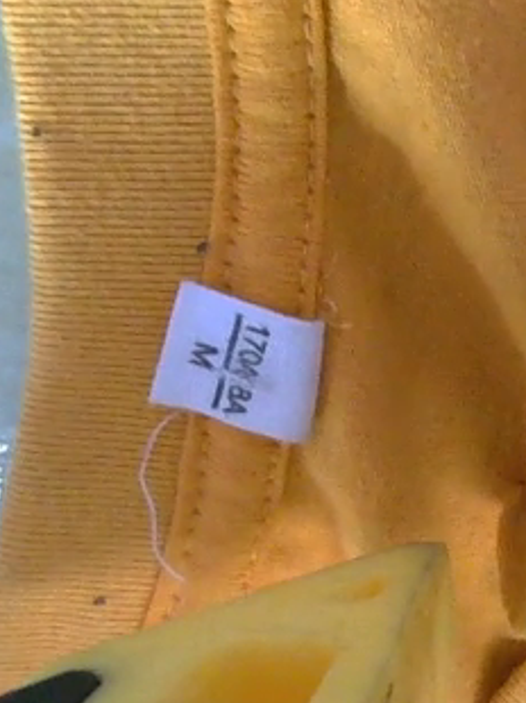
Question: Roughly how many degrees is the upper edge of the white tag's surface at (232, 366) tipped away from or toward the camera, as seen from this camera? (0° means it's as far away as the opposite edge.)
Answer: Toward the camera by 22°.

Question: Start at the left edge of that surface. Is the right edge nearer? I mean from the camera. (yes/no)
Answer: Yes.

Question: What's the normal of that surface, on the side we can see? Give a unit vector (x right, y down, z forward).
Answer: (-0.18, 0.35, -0.92)

